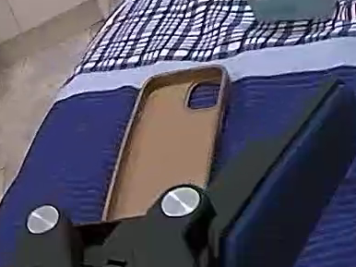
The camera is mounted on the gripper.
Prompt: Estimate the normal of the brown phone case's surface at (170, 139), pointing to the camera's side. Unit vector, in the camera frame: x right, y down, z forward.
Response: x=-0.43, y=-0.70, z=-0.57

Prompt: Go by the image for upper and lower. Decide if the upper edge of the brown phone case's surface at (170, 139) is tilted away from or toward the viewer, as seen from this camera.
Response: away

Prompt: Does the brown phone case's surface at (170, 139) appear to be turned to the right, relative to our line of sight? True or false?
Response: false

